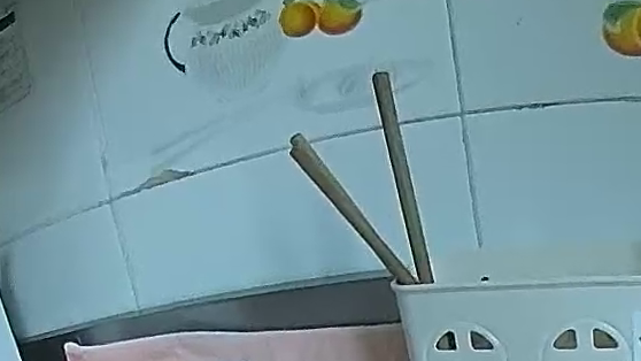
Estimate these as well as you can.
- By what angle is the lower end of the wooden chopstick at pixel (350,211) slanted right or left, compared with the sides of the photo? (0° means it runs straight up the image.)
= 39° right
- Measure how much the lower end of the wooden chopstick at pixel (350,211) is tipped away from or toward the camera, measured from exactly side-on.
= 12° away from the camera
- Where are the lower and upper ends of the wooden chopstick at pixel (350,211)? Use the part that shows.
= (411,286) and (289,138)
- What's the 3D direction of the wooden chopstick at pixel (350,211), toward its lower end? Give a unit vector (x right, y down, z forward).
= x=0.62, y=0.77, z=0.15
